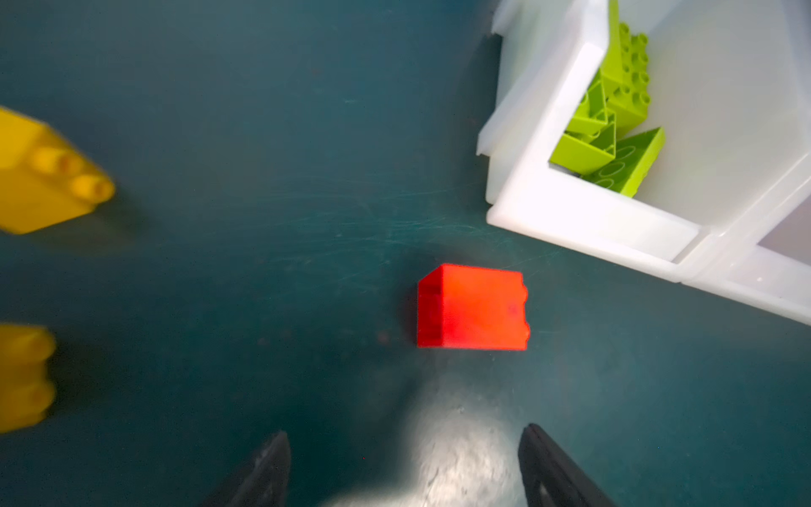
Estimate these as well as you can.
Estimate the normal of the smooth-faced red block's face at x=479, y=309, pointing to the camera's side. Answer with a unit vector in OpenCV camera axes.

[0.27, -0.29, -0.92]

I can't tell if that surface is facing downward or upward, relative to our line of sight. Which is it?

Up.

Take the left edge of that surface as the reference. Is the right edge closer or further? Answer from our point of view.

Further.

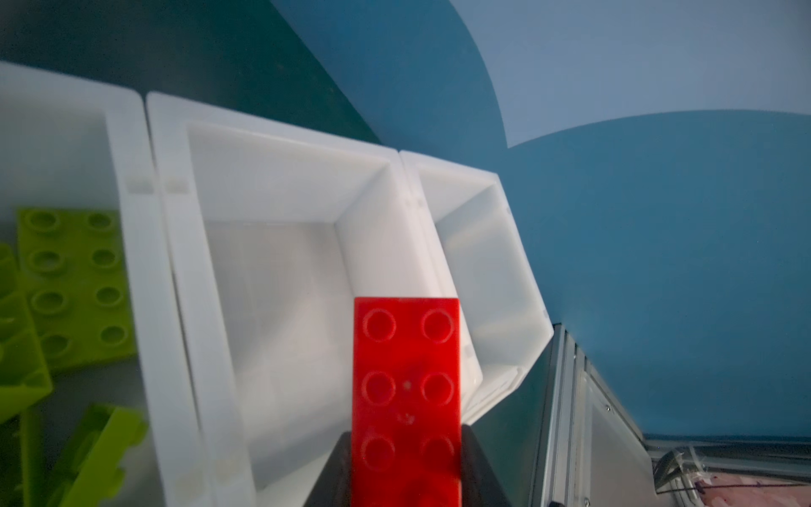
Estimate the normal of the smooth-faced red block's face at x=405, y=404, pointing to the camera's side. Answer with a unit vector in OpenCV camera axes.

[0.02, -0.21, -0.98]

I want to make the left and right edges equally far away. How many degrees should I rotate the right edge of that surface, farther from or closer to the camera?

Turn it closer to the camera by 1°.

